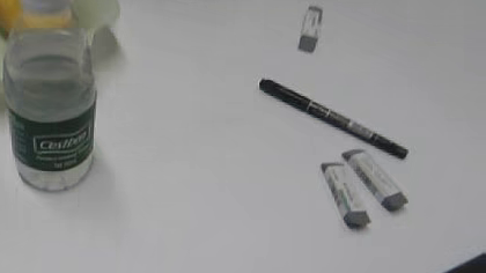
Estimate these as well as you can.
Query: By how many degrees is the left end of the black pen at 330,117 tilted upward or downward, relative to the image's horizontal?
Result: 26° up.
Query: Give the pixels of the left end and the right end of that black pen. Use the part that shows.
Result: 260,81 and 407,155
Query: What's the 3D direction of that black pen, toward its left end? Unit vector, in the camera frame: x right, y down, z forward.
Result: x=-0.86, y=-0.48, z=0.16
